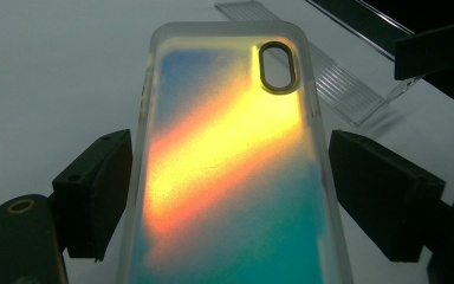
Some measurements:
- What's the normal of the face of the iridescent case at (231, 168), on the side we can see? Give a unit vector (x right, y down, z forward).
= (0.01, -0.37, -0.93)
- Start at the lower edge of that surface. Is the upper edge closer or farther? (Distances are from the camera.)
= Farther
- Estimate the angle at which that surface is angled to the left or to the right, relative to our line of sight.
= To the right by 1 degree
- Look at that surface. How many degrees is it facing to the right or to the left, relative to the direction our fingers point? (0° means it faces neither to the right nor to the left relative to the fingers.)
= To the left by 6 degrees
